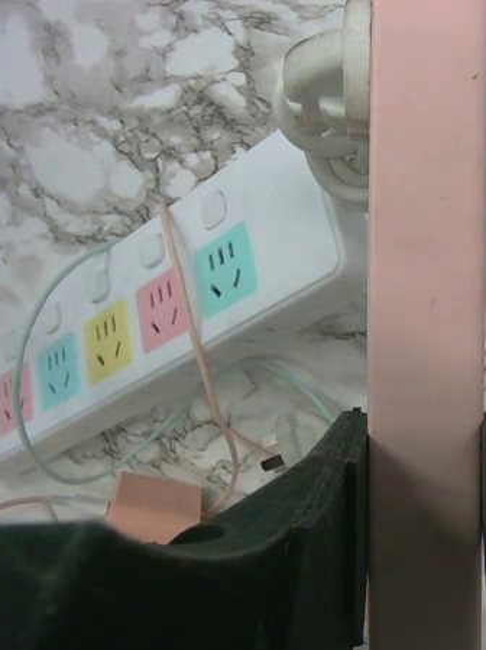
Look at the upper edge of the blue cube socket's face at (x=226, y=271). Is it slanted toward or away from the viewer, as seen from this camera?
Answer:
away from the viewer
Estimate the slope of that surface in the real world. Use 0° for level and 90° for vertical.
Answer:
16 degrees
